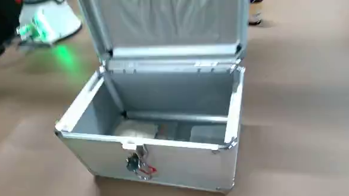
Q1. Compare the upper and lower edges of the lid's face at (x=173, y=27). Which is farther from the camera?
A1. The lower edge

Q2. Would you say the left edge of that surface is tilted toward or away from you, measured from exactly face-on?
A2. Away from me

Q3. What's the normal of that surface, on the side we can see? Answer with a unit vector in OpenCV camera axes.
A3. [-0.23, 0.61, -0.76]

